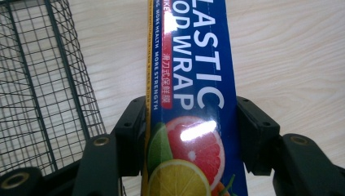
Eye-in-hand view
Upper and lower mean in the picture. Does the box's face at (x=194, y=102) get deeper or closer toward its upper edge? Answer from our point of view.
Deeper.
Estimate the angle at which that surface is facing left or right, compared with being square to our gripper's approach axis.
15 degrees right.
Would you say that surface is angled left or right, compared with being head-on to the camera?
Right.
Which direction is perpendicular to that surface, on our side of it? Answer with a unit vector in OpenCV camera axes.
x=0.21, y=-0.30, z=-0.93
